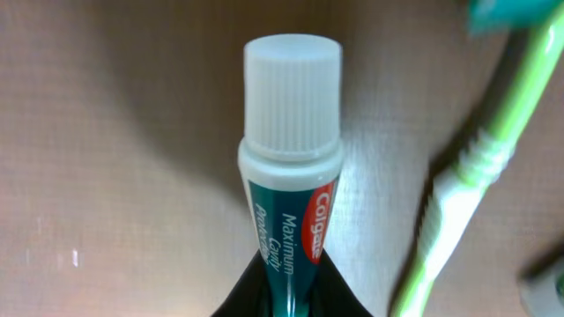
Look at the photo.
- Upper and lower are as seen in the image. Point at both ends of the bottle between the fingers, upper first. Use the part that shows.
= column 289, row 34 and column 292, row 316
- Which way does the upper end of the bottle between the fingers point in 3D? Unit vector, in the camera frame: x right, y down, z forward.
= (-0.02, -0.95, -0.31)
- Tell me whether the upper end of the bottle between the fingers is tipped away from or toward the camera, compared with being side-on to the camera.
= Toward.
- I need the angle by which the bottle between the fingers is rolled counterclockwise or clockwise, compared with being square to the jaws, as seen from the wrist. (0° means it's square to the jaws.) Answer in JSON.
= {"direction": "counterclockwise", "degrees": 1}
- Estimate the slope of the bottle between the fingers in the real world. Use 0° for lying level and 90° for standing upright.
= 19°.
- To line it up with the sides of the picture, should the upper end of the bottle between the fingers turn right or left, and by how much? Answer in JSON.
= {"turn": "none", "degrees": 0}
